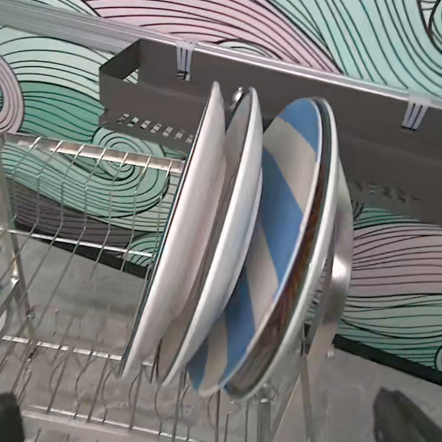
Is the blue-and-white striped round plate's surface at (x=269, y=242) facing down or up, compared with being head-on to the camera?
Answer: Up
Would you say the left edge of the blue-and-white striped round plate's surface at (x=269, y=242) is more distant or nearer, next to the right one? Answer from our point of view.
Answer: More distant
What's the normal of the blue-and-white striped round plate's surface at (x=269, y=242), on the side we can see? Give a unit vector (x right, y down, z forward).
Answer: [-0.87, -0.43, -0.23]
